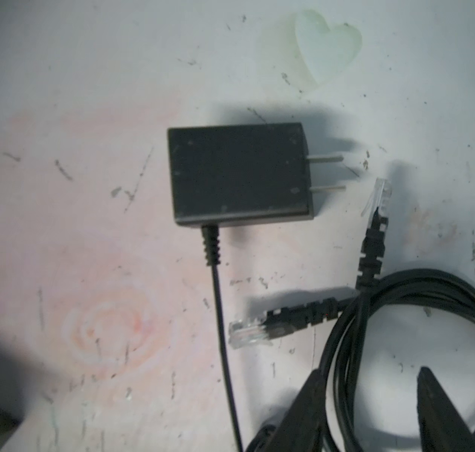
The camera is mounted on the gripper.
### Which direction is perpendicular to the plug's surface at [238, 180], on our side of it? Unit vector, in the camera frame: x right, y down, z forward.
[-0.34, -0.06, -0.94]

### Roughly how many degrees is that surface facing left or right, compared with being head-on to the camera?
20 degrees left

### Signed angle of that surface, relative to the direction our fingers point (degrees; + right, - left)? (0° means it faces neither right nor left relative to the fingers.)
8

